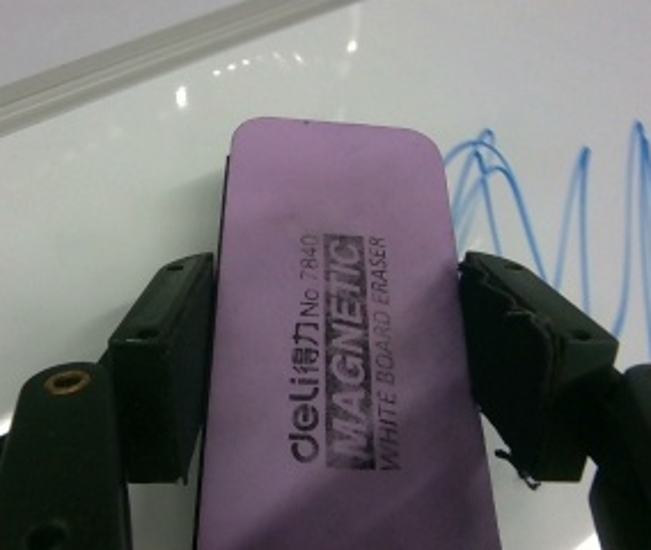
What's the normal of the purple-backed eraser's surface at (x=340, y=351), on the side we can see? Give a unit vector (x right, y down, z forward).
[0.12, -0.42, -0.90]
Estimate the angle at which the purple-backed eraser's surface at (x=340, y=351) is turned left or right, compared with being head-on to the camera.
9° right.
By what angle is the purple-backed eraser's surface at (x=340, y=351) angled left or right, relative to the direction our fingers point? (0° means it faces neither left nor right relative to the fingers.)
4° right.
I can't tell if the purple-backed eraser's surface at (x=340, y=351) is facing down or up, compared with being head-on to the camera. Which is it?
Up.
